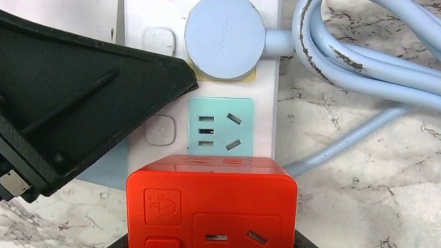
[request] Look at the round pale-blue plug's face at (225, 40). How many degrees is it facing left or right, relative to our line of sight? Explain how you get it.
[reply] Normal (right, down, forward): [-0.07, 0.08, -0.99]
Result: left by 3°
